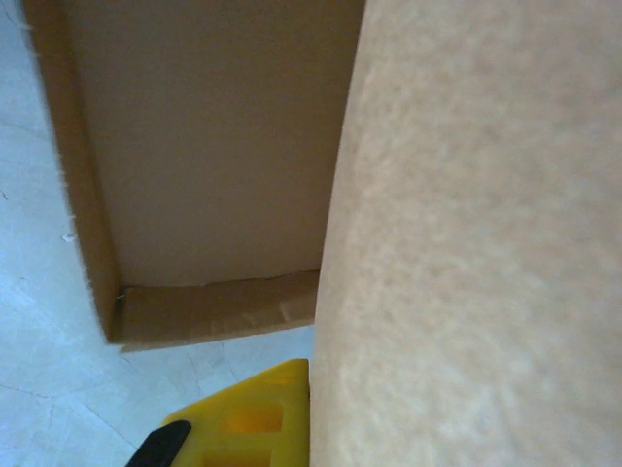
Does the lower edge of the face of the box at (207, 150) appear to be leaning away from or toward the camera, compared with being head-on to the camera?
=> away
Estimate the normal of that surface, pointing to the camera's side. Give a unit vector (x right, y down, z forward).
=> x=0.24, y=0.54, z=-0.81
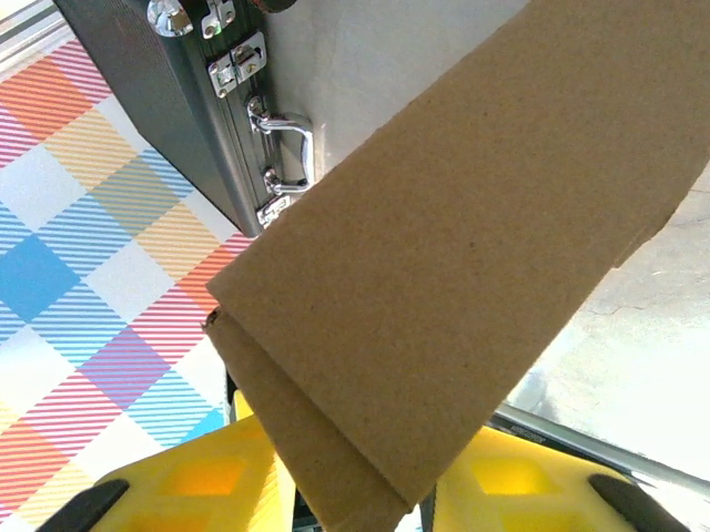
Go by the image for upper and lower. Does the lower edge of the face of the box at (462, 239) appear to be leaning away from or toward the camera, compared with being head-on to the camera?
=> toward
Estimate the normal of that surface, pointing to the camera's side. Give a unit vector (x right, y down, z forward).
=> x=0.06, y=-0.27, z=-0.96
